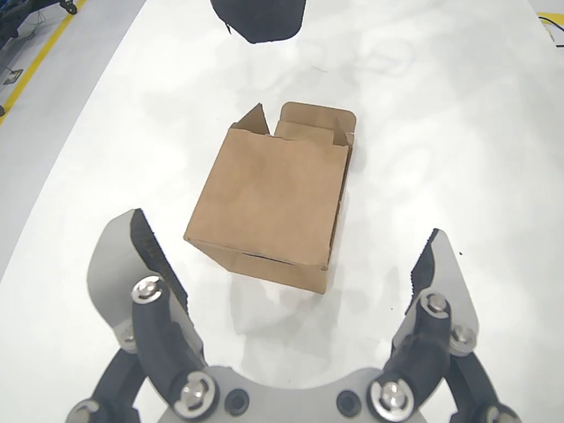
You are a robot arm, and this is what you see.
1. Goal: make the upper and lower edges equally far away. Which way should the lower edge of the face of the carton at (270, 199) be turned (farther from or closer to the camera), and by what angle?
Turn it 26 degrees farther from the camera.
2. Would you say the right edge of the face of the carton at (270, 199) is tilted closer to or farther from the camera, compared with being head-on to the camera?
Closer to the camera.
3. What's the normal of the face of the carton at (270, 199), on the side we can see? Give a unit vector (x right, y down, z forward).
(-0.15, -0.39, -0.91)
